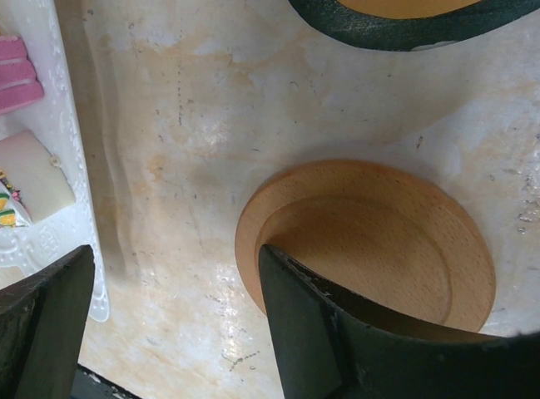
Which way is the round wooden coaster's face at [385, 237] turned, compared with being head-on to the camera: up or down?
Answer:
down
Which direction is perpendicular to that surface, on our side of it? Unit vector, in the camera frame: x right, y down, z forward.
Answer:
x=-0.32, y=0.33, z=-0.89
